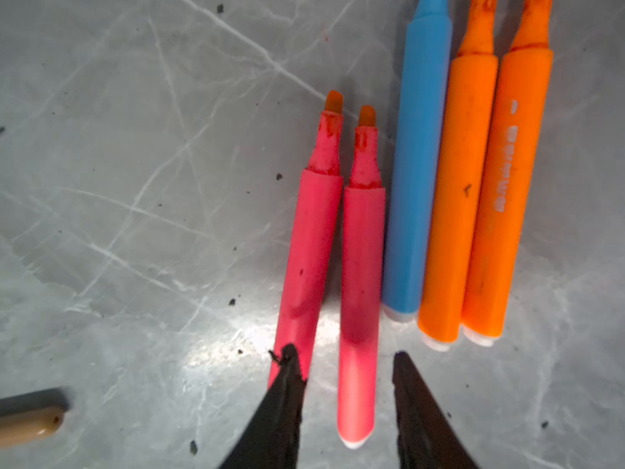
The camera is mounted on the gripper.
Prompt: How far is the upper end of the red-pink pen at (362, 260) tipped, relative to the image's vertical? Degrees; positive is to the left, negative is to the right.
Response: -2

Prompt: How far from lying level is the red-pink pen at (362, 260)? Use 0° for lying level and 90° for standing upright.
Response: 3°

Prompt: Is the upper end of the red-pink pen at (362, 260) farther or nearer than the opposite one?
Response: nearer

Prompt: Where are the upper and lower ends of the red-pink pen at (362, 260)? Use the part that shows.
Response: (367, 105) and (356, 449)

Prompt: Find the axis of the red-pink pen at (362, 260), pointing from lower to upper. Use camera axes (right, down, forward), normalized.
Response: [0.01, -0.97, -0.22]

